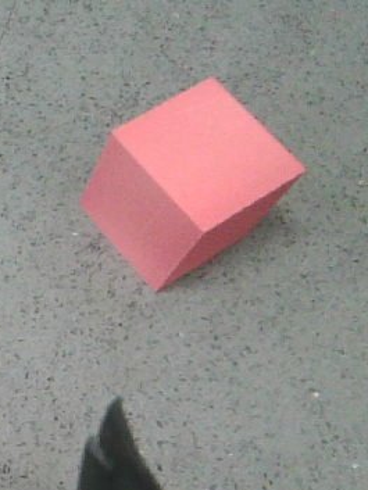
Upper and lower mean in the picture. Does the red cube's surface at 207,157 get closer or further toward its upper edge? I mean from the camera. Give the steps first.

Normal (right, down, forward): x=0.35, y=-0.47, z=-0.81
Result: further

